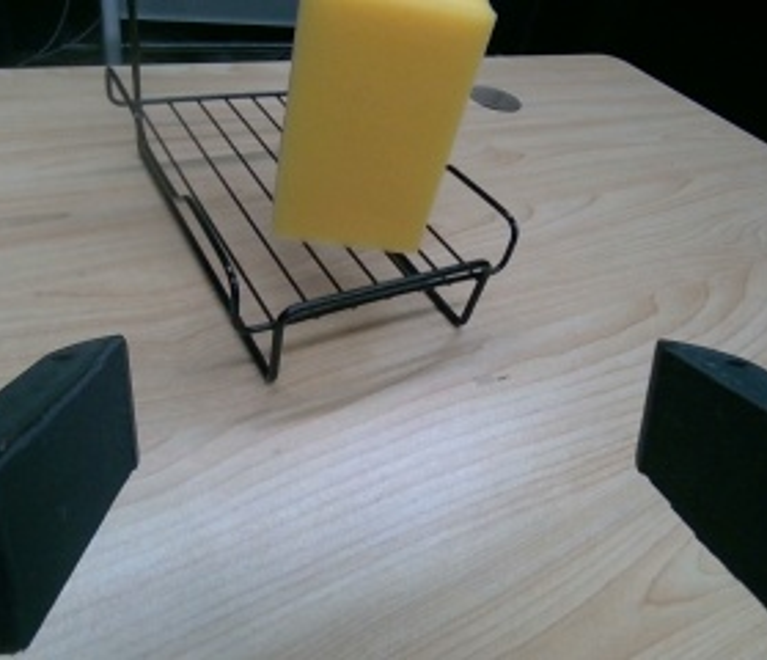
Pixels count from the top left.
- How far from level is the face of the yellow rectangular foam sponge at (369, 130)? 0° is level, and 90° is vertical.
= 88 deg.
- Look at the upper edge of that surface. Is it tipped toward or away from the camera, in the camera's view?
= Toward.
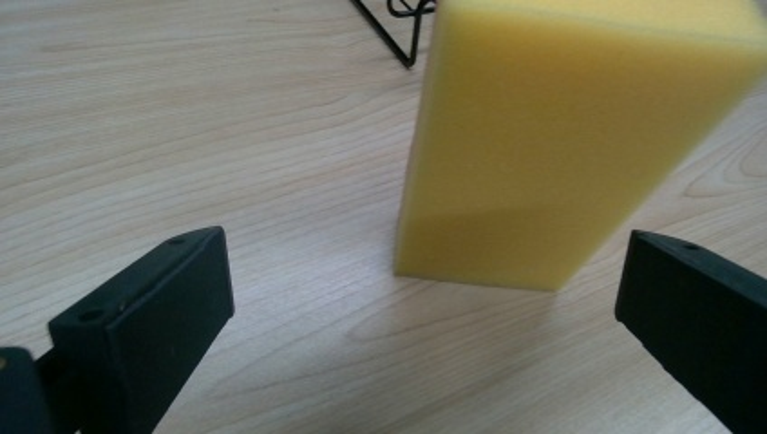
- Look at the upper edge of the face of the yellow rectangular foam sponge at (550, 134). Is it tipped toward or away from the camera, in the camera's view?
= Toward.
